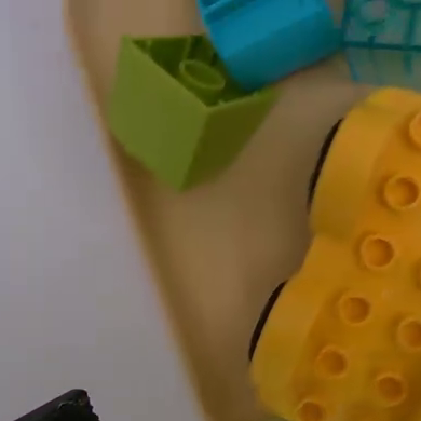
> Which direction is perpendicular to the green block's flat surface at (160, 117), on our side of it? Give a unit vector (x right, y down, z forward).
(-0.63, 0.37, -0.68)
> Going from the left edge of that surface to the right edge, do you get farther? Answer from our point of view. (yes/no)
no
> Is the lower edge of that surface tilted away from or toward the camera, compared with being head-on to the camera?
away
